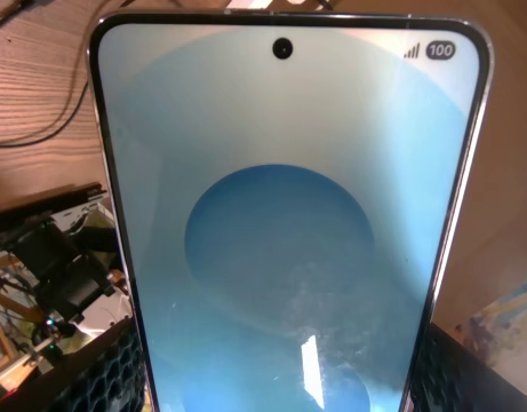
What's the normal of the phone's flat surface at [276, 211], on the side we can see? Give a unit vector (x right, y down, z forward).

x=-0.08, y=0.39, z=-0.92

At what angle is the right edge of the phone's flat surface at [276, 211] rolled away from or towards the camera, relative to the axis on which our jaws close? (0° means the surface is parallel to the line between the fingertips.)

2 degrees towards the camera

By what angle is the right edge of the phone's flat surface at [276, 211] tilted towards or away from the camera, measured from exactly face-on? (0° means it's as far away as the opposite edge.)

3 degrees towards the camera

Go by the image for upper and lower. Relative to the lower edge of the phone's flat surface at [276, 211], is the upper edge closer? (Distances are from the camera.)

Yes

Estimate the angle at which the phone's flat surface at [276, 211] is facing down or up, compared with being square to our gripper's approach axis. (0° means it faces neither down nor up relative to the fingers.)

3 degrees up

